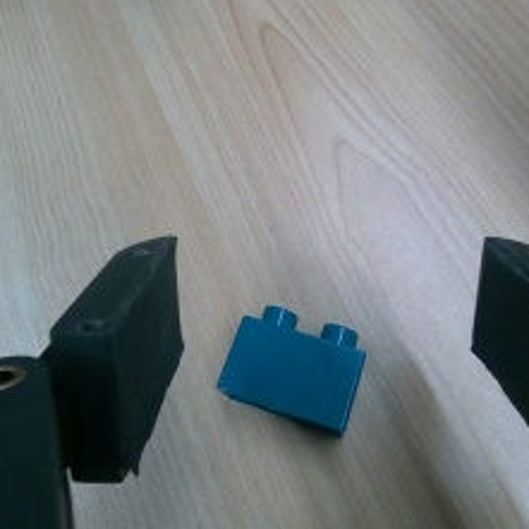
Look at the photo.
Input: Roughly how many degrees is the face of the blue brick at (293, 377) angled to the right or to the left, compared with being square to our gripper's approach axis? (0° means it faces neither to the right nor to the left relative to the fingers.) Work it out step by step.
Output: Normal (right, down, forward): x=-0.12, y=-0.35, z=-0.93
Fingers: x=0.03, y=-0.35, z=0.94
Result: to the left by 7 degrees
